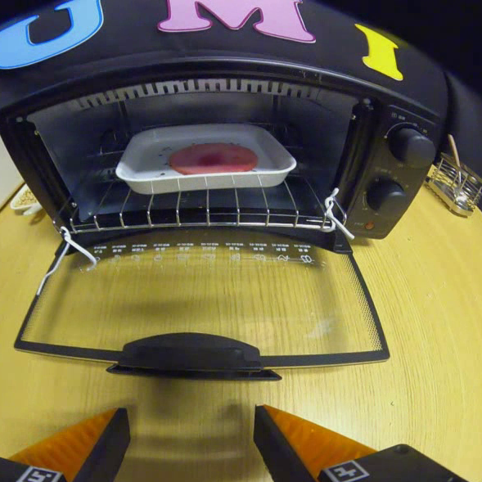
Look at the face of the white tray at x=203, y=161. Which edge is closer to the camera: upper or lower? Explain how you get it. Normal (right, down, forward): x=0.09, y=-0.66, z=-0.75
Result: lower
